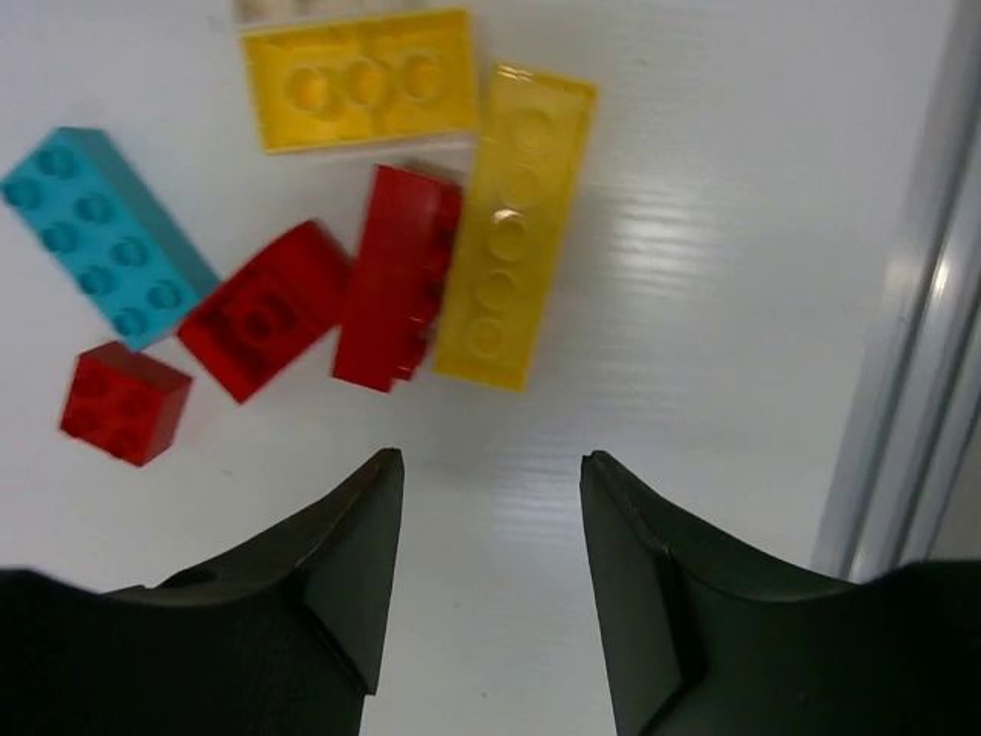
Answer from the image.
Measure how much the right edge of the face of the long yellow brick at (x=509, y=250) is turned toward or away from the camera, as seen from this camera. 1° toward the camera
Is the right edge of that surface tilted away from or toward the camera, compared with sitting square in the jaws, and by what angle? 2° toward the camera
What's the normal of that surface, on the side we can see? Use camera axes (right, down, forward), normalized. x=-0.05, y=0.28, z=-0.96
